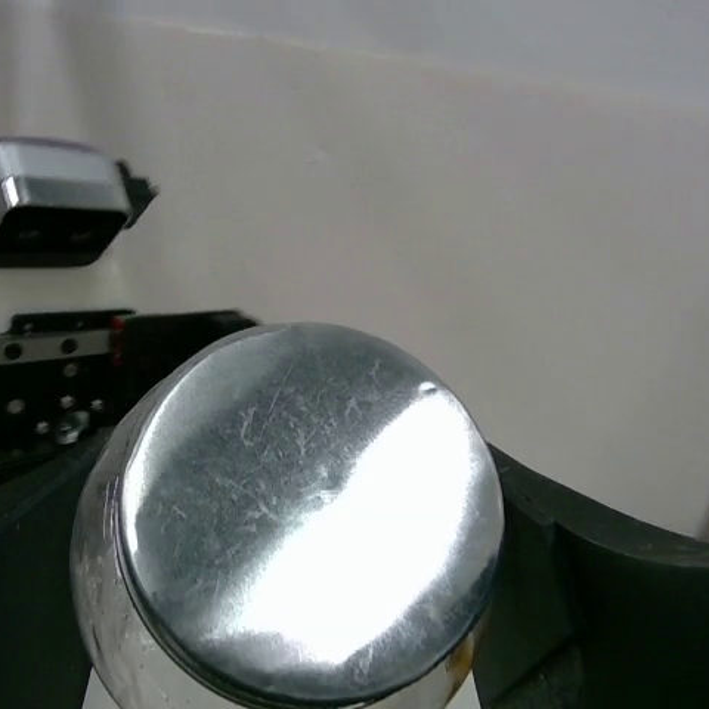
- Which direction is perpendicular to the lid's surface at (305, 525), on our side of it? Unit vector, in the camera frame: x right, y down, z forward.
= (0.24, -0.49, -0.84)
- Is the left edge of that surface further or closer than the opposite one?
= closer
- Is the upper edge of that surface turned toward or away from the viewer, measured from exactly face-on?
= away
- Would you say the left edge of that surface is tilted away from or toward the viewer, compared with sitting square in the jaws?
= toward
